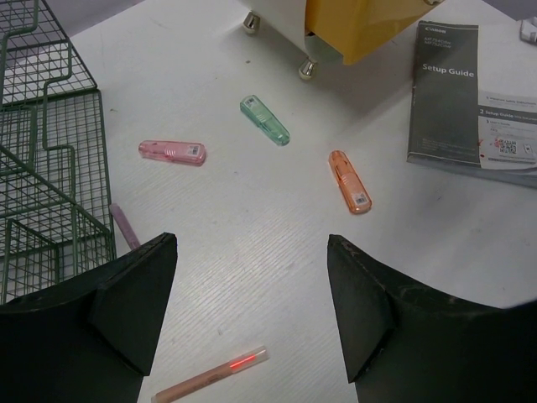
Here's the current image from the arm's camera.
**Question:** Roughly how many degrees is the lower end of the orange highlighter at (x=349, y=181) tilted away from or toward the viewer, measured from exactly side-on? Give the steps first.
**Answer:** Ends: lower (x=364, y=212); upper (x=333, y=151)
Axis, upper to lower (right, down, forward): (0.31, 0.85, -0.42)
Result: 23° toward the viewer

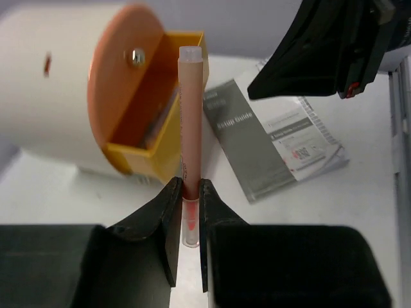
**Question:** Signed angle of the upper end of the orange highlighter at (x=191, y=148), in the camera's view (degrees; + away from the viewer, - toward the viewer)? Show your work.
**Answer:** Ends: upper (x=192, y=46); lower (x=190, y=247)
Axis, lower to upper (right, down, forward): (0.03, -0.88, -0.48)
Result: -32

